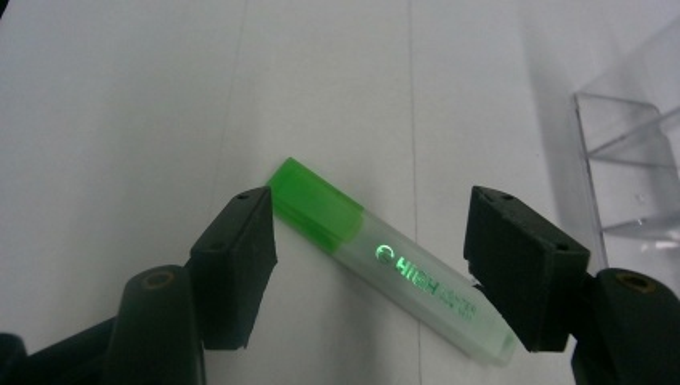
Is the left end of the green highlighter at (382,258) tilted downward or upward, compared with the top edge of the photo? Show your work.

Ends: left (271,177); right (514,353)
Result: Up.

